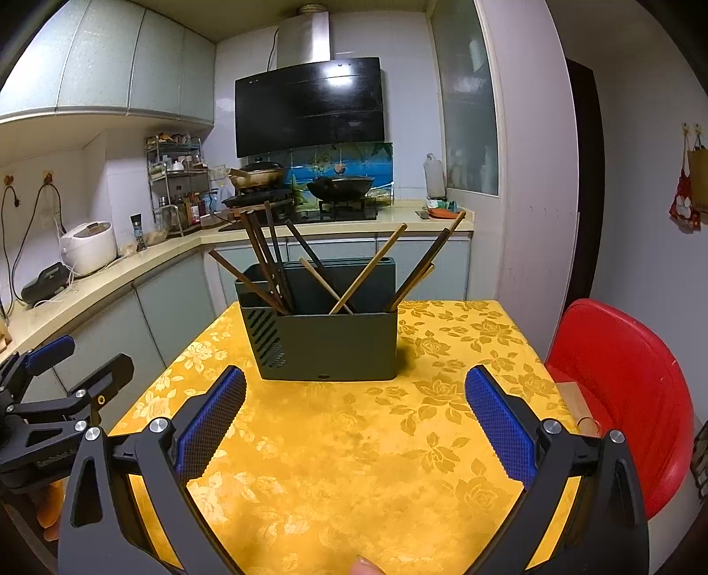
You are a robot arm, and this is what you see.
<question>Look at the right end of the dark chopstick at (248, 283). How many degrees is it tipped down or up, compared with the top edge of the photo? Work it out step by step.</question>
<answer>Ends: right (288, 315); left (210, 250)
Result: Down by 40°.</answer>
